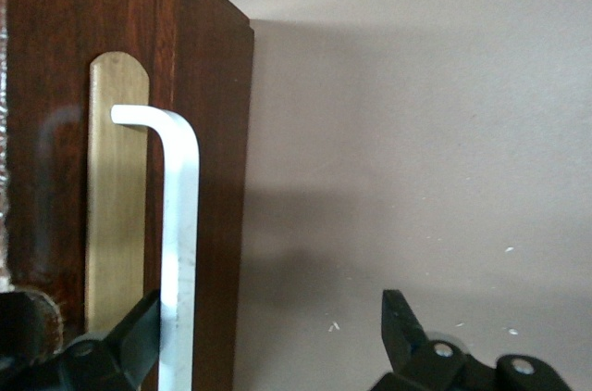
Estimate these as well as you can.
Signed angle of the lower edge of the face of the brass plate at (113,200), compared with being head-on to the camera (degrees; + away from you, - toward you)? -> 5
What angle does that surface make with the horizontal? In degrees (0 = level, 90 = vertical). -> 86 degrees.
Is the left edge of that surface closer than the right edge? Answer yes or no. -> Yes.
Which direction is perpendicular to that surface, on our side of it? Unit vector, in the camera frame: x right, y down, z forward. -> x=0.92, y=0.05, z=-0.38
